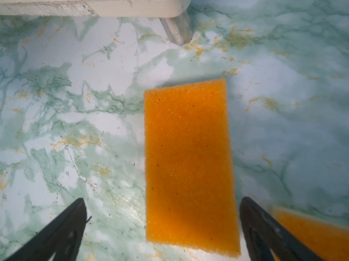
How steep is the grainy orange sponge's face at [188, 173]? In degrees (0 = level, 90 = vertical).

2 deg.

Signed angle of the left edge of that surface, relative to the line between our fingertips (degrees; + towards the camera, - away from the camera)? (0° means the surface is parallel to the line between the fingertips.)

-20

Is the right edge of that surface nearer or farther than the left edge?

Nearer.

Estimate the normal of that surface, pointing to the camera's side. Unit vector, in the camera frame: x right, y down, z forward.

x=-0.27, y=-0.03, z=-0.96

